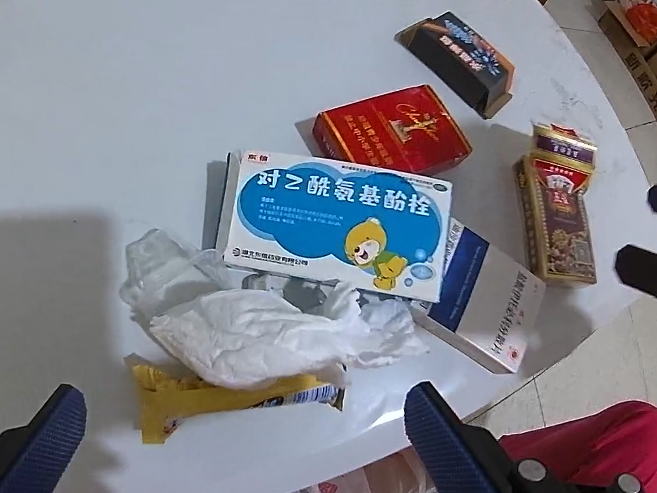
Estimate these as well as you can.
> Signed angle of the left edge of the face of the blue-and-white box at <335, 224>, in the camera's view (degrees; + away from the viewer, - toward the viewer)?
-2
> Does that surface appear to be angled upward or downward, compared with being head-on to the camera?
Up
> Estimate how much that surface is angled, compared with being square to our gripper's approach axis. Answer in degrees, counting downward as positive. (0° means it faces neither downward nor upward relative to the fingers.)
-19
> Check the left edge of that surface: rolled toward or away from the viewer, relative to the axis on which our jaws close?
Away
